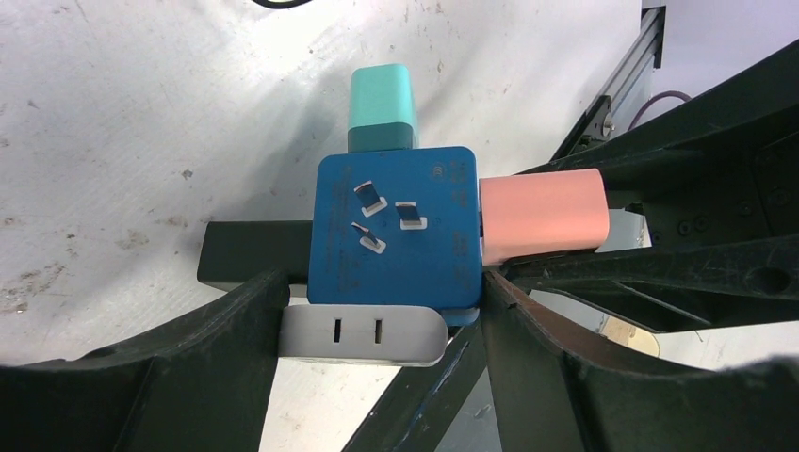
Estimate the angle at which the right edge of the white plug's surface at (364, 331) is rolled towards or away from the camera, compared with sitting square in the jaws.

5° towards

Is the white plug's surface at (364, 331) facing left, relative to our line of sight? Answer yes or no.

Yes

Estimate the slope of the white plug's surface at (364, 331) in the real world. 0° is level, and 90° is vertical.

62°

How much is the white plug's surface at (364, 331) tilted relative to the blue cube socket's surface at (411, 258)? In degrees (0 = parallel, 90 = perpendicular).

3°

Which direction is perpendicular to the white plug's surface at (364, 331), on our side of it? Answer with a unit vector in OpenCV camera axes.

x=-0.08, y=-0.31, z=-0.95

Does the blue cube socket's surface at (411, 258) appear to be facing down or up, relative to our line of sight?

Up

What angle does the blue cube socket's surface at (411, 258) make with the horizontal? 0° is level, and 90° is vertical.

65°

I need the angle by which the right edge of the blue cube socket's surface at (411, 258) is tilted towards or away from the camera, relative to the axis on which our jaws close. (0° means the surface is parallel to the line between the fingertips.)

7° towards

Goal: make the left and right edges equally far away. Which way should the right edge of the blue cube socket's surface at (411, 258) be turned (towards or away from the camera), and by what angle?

Turn it 6° away from the camera

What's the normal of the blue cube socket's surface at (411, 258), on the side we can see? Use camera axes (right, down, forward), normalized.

x=-0.13, y=-0.34, z=-0.93

